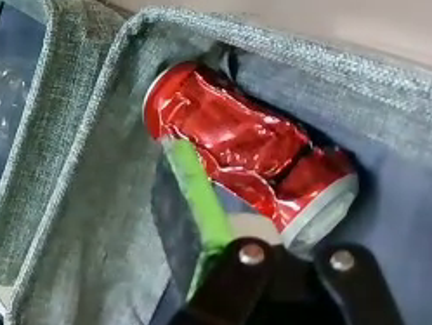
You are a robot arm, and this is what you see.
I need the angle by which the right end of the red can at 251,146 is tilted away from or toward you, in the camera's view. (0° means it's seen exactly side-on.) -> 31° toward
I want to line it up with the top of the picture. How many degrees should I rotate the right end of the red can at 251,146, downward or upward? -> turn it 37° up
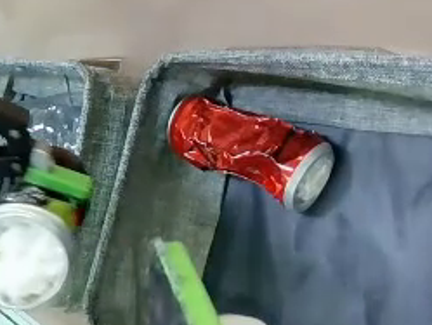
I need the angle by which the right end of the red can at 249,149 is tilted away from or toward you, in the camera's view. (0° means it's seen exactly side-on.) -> 35° toward
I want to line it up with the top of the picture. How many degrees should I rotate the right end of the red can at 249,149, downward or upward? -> turn it 19° up
